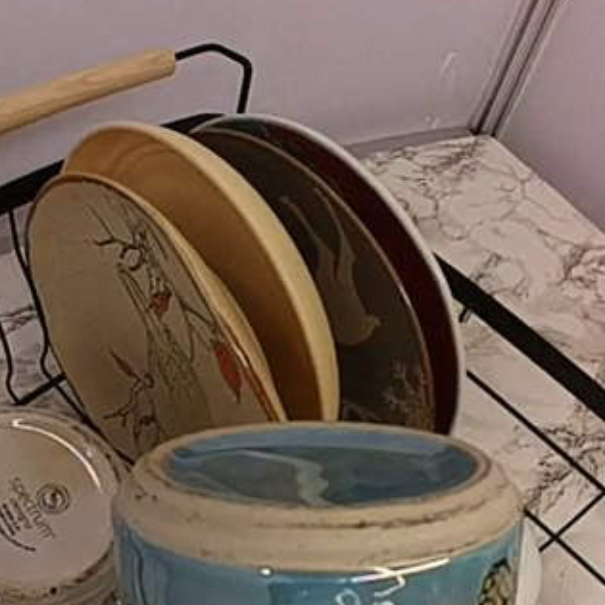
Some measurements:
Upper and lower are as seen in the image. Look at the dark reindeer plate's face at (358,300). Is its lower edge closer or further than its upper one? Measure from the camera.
Further.

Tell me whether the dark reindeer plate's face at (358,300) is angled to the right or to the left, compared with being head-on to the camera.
To the left.

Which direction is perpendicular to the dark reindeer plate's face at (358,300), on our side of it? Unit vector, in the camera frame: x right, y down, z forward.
[-0.65, 0.43, -0.63]

